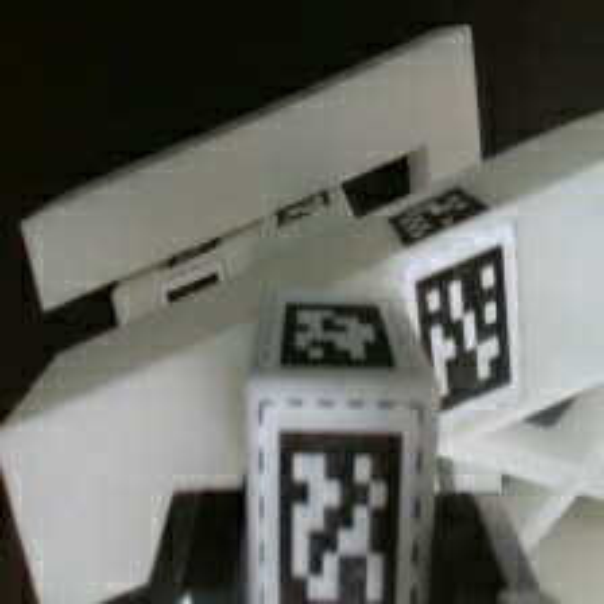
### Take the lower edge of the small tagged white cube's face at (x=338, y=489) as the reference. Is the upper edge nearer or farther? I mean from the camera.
nearer

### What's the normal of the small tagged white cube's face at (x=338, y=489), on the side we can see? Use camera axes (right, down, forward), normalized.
(0.04, 0.28, -0.96)

